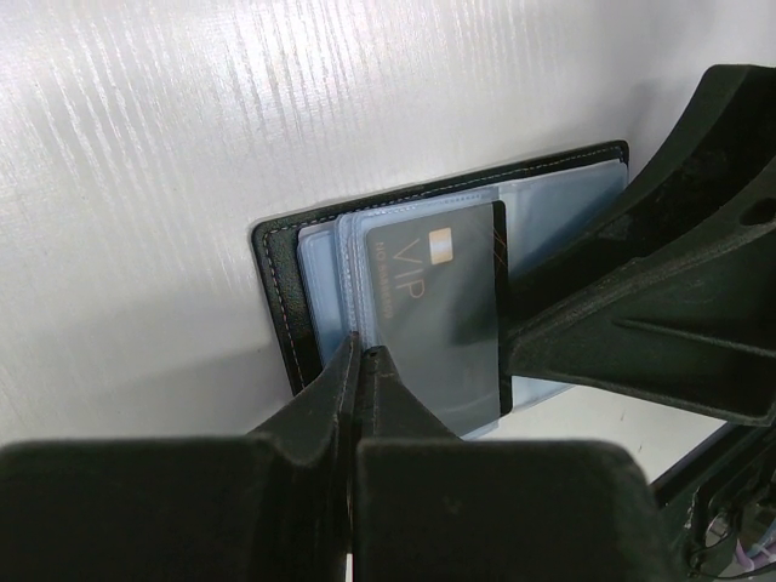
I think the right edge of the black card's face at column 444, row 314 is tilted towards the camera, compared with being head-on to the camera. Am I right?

no

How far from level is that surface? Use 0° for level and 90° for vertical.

1 degree

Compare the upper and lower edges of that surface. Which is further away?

lower

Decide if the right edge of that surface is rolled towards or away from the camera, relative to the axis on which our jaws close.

away

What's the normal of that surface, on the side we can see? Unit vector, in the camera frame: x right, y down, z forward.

(0.48, 0.22, -0.85)

